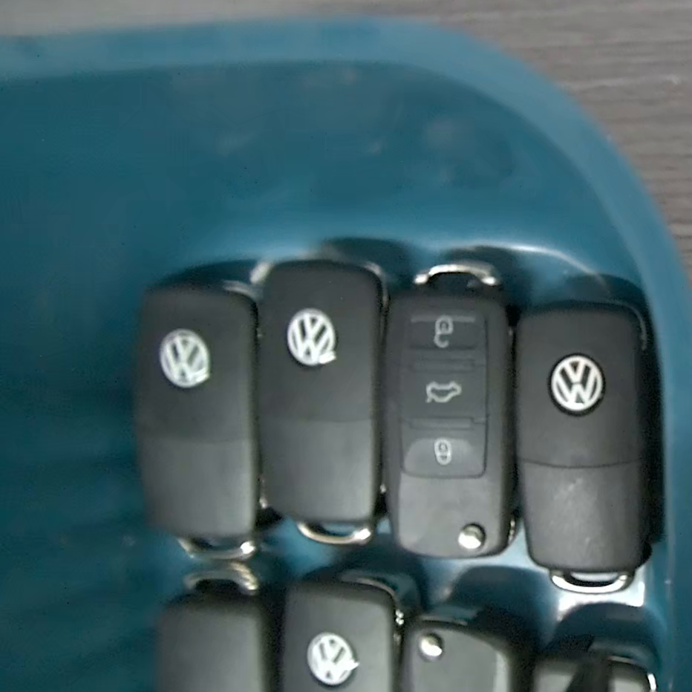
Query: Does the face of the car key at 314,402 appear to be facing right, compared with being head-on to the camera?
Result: No.
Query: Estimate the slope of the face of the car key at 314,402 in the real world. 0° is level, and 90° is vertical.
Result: 1 degree.
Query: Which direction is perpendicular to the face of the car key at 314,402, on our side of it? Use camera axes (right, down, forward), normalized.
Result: [-0.63, 0.03, -0.78]
